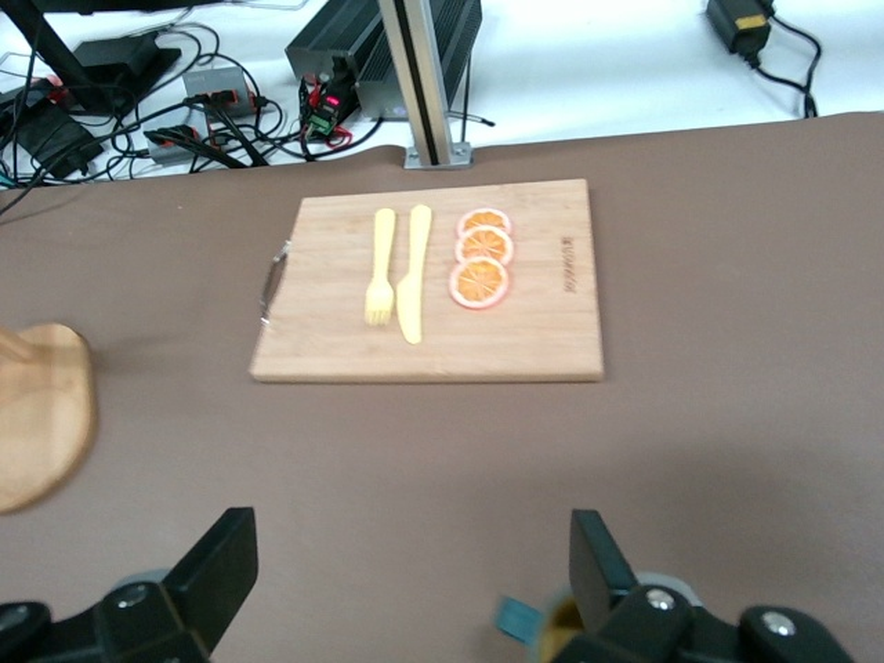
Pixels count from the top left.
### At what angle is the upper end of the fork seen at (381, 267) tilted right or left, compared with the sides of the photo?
4 deg right

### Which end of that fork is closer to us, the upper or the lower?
the lower end

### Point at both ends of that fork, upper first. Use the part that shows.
(385, 208) and (376, 325)

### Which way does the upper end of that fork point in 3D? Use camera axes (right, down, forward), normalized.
[0.00, -0.85, 0.52]

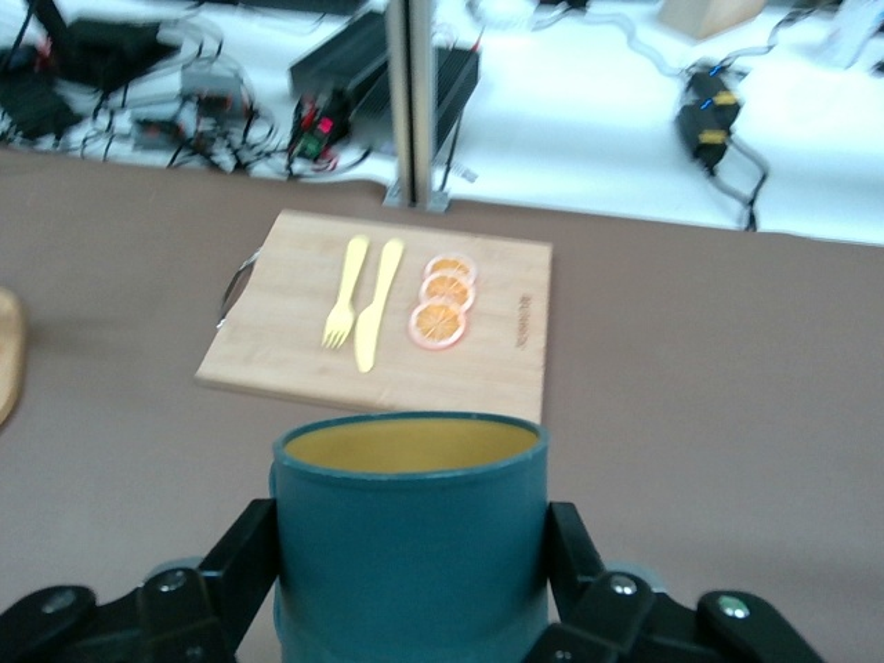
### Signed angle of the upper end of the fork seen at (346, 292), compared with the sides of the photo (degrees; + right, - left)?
13

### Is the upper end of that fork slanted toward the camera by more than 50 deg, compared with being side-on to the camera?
no

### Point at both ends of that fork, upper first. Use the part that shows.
(360, 234) and (332, 349)

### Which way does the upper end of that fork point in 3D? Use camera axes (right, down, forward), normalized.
[0.08, -0.81, 0.59]

